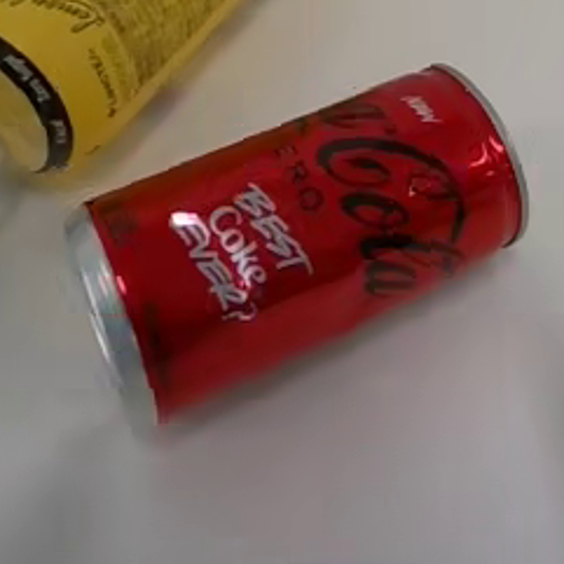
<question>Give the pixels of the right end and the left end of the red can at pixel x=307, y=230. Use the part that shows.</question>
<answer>x=503, y=130 and x=97, y=335</answer>
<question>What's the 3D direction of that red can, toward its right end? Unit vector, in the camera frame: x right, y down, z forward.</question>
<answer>x=0.88, y=-0.43, z=0.20</answer>
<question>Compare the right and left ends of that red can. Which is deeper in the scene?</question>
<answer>Right.</answer>
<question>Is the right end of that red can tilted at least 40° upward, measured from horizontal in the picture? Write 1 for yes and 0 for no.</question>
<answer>0</answer>
